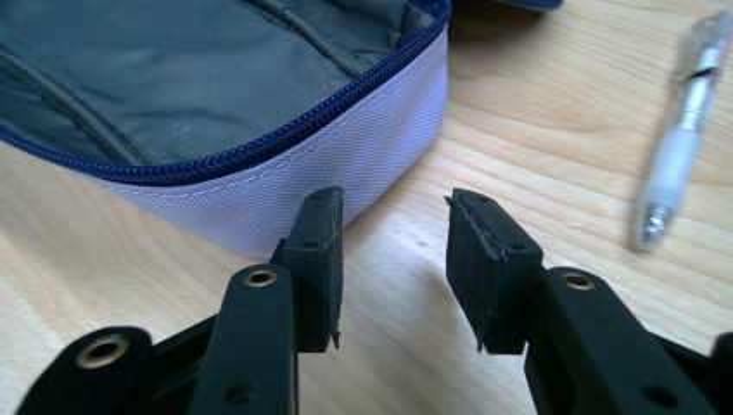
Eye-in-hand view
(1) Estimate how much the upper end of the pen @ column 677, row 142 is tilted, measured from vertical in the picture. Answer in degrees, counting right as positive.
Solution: 16
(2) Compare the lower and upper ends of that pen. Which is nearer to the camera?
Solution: the lower end
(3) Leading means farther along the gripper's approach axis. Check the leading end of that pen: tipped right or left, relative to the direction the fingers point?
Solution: right
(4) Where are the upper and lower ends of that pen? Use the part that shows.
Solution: column 715, row 13 and column 647, row 252
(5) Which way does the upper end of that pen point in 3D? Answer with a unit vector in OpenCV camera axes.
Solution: [0.55, -0.71, 0.44]
